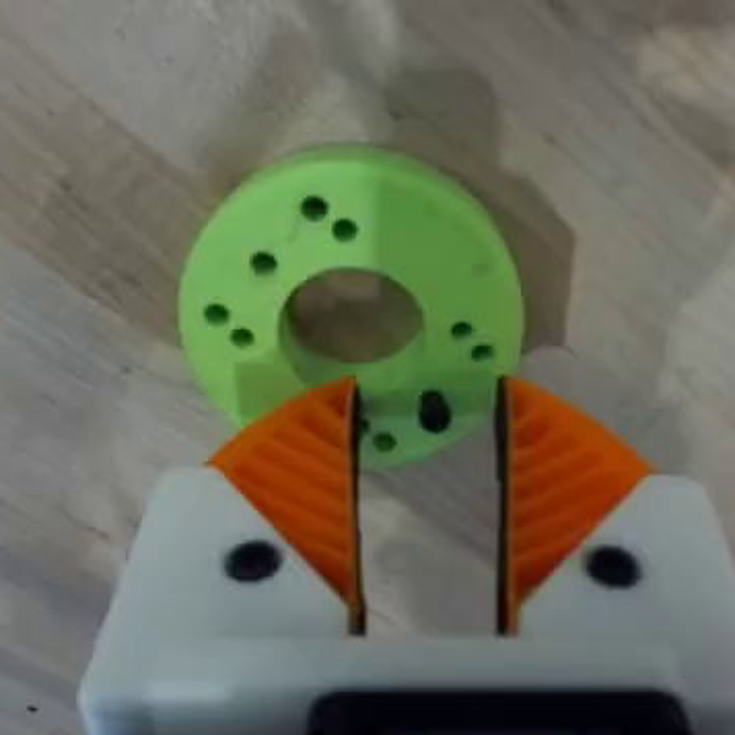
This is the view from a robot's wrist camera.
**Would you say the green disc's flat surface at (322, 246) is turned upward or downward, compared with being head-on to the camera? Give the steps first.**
Normal (right, down, forward): [-0.03, 0.48, -0.88]
Result: down

